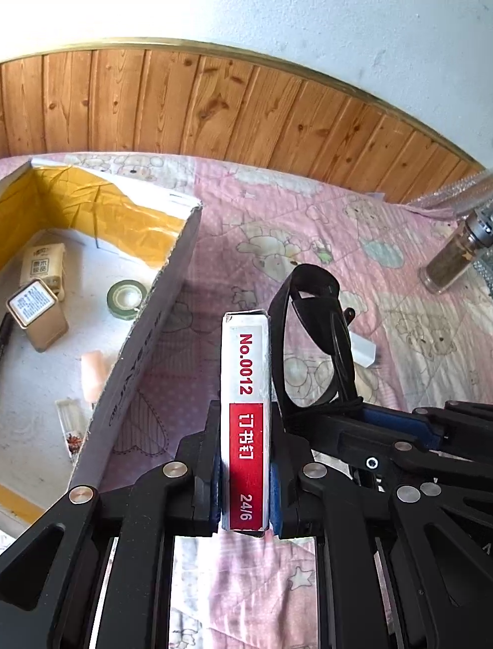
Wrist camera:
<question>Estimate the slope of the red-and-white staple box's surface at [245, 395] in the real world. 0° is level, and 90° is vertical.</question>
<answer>25°</answer>
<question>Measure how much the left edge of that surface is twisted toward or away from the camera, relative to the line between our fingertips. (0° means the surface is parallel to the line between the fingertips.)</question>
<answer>4° away</answer>
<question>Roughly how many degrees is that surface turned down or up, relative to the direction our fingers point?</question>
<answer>28° up</answer>
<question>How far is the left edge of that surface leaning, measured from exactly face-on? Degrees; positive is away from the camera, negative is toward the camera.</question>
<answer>2</answer>
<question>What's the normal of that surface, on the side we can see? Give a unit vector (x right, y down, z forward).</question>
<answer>[-0.03, -0.24, -0.97]</answer>
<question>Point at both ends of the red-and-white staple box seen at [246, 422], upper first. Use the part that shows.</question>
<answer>[246, 310] and [245, 533]</answer>
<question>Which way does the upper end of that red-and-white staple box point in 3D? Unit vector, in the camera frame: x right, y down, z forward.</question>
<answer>[0.00, -0.98, 0.21]</answer>
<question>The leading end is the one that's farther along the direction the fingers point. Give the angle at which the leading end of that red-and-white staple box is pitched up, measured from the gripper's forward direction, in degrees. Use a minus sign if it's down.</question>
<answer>64</answer>
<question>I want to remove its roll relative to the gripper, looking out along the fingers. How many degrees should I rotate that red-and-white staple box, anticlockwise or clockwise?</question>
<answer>0°</answer>
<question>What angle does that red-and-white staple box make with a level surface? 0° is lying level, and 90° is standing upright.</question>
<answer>19°</answer>
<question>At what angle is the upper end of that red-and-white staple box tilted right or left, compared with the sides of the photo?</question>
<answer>0°</answer>
